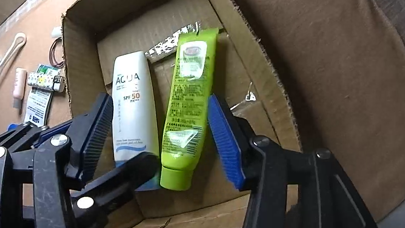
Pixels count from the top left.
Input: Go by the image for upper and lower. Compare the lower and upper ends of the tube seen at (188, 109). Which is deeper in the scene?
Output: upper
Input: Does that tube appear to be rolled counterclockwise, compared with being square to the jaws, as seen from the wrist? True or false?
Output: false
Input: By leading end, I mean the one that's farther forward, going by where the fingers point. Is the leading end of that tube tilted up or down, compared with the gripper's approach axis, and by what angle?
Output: up by 48°
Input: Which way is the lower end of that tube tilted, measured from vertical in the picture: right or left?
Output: left
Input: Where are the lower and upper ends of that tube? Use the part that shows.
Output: (173, 190) and (198, 26)
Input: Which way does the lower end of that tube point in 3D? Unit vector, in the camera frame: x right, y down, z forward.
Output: [-0.12, 0.98, -0.16]
